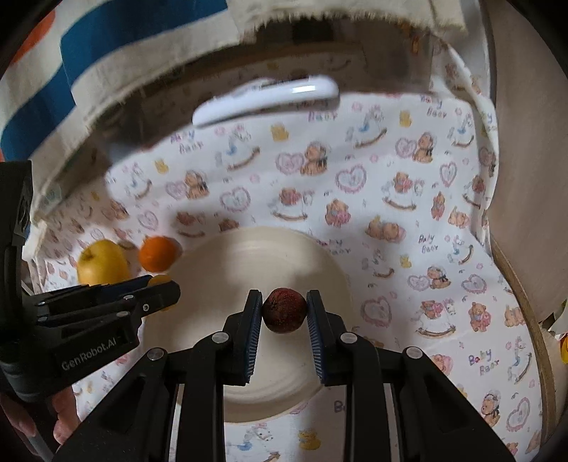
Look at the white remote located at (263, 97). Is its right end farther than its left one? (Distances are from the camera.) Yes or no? No.
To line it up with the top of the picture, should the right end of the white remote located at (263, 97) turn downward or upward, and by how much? Turn it 13 deg down.
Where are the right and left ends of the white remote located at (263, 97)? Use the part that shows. (338, 86) and (191, 119)
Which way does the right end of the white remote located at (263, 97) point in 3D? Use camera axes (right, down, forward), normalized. x=0.97, y=-0.05, z=-0.25
